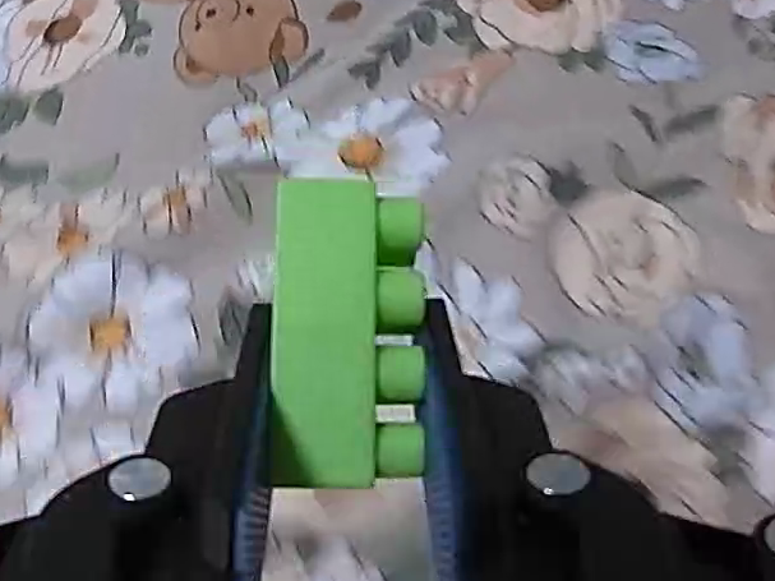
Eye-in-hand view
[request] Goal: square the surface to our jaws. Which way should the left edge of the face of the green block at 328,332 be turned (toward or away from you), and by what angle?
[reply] 0 degrees
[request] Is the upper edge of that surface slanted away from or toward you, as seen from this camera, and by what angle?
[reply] Away by 8 degrees
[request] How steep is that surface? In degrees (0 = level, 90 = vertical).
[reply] 20 degrees
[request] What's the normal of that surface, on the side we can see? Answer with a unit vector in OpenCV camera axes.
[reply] (0.07, -0.19, -0.98)
